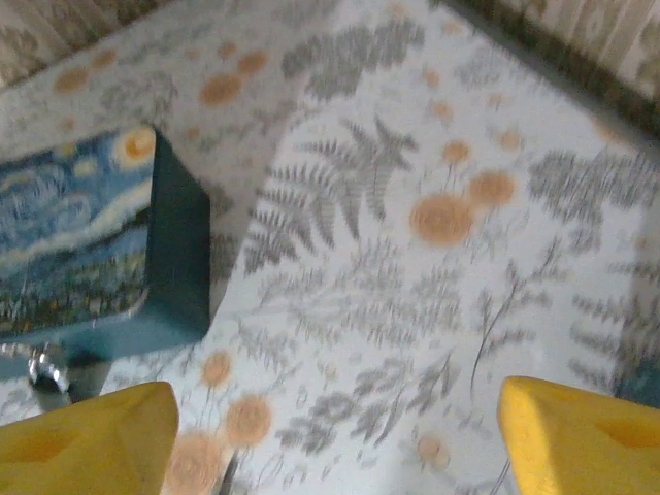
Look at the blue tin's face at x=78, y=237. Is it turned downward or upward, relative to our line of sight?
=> Upward
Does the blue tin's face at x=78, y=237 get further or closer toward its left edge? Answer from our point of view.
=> Further
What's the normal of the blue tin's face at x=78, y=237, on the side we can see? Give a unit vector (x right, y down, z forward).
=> (-0.18, -0.43, -0.89)
